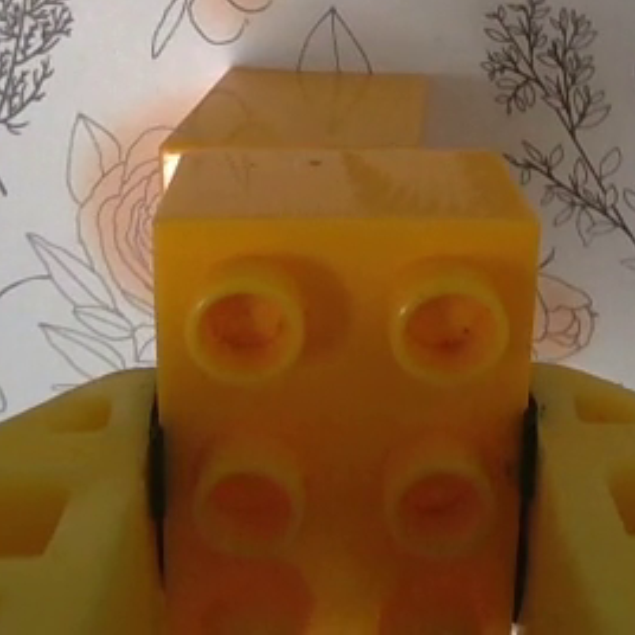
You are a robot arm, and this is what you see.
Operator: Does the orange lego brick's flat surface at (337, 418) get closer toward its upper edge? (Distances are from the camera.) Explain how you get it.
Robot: Normal (right, down, forward): (0.00, 0.40, -0.92)
Result: Yes
